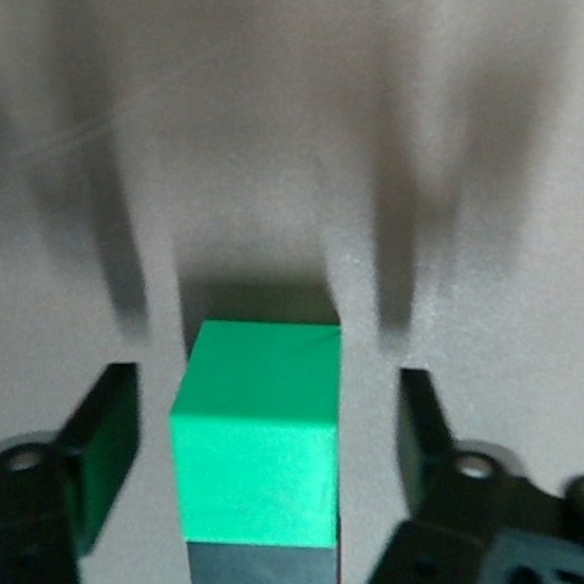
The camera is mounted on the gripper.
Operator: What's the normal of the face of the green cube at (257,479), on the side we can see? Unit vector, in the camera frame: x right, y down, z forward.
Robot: (-0.09, 0.47, -0.88)
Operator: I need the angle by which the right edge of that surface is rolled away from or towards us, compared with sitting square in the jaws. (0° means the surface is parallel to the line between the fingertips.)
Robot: 4 degrees towards
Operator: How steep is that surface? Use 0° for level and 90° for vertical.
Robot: 7 degrees
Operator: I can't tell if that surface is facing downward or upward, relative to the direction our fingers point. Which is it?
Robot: down
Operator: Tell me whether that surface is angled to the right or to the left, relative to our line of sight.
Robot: left
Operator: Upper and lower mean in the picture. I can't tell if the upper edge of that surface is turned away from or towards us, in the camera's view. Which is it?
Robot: towards
